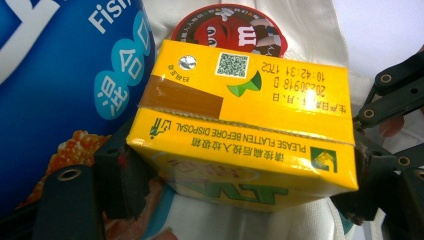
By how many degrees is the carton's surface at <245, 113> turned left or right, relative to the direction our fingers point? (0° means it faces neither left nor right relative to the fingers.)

2 deg left

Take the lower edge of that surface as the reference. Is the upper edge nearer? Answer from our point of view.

no

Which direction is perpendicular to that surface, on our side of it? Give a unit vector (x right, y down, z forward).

(-0.02, -0.39, -0.92)

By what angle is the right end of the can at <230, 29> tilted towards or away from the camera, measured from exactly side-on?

3 deg towards

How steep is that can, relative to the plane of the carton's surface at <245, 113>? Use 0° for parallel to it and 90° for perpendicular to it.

1 deg

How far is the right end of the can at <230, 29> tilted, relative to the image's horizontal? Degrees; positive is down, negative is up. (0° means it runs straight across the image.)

7

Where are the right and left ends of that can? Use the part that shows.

<290, 36> and <172, 23>

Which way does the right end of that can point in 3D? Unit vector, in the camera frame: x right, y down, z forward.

(0.99, 0.15, -0.07)

